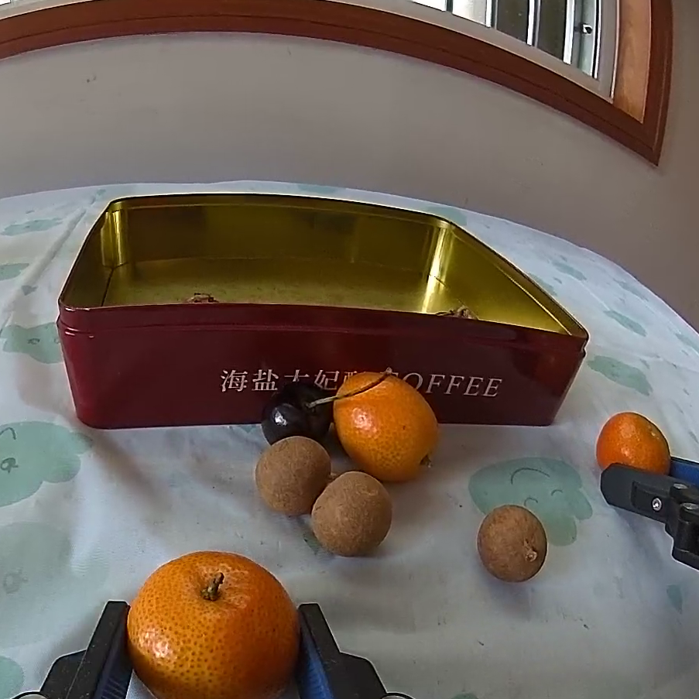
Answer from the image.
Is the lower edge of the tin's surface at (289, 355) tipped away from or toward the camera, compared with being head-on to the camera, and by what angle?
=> 31 degrees away from the camera.
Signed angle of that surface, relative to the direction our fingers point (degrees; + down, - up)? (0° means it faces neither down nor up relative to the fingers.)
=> 31
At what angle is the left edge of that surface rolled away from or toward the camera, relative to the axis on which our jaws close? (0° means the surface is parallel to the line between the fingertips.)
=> 3 degrees toward the camera.
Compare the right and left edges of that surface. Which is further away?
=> The right edge.
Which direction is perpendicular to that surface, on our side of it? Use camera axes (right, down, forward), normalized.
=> (0.28, 0.49, -0.83)
